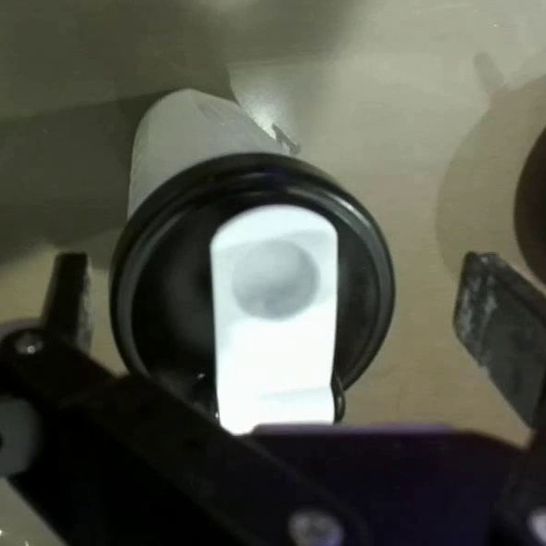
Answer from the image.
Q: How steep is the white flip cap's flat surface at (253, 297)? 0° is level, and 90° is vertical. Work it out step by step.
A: Normal (right, down, forward): [0.20, 0.40, -0.89]
Up: [0.20, 0.43, -0.88]
Result: 2 deg
